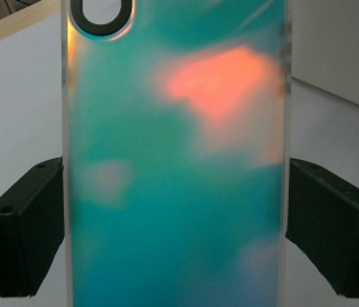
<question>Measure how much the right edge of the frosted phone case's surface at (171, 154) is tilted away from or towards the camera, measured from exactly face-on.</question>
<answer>3° away</answer>
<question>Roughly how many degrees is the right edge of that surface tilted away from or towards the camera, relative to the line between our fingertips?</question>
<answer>1° towards</answer>
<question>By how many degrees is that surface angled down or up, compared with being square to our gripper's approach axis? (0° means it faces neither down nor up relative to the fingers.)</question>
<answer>15° up</answer>
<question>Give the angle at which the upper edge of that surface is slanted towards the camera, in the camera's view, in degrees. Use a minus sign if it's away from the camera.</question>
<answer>2</answer>
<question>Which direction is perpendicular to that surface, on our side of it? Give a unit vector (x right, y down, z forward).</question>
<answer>x=0.09, y=0.04, z=-1.00</answer>
